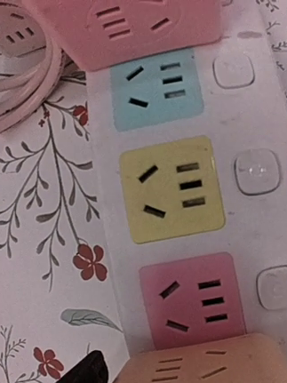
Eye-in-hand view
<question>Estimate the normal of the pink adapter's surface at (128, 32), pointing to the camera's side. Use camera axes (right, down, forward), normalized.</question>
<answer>[0.17, 0.97, -0.17]</answer>
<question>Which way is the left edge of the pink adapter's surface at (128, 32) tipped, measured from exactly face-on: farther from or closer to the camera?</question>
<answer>closer</answer>
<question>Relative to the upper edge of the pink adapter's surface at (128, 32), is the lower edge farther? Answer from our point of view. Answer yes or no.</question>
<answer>yes</answer>
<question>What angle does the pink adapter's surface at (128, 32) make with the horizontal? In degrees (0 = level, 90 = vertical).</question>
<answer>90 degrees</answer>
